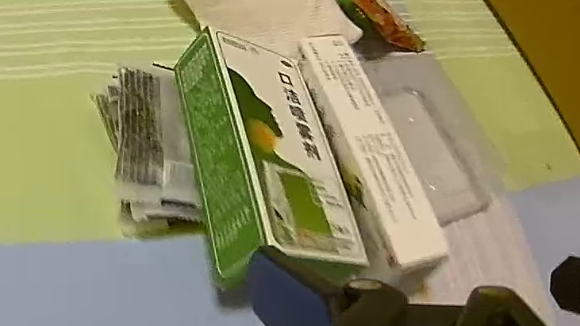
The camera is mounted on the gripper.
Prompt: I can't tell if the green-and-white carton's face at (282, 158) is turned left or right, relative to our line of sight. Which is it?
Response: right

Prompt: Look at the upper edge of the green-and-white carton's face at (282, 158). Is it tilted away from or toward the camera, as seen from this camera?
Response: away from the camera

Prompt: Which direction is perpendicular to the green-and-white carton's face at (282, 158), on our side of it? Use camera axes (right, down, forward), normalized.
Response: x=0.64, y=-0.55, z=-0.54

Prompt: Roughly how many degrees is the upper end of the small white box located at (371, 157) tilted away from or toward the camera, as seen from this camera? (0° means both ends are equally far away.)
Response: 28° away from the camera

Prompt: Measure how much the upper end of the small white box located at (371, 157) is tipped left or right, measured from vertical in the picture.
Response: 21° left

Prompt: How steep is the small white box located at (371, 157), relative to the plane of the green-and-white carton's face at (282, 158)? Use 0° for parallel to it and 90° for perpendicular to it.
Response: 1°

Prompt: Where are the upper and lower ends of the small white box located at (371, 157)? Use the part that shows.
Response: (319, 33) and (415, 283)

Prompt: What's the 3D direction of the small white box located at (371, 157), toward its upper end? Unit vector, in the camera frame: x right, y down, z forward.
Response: x=-0.27, y=-0.83, z=0.49

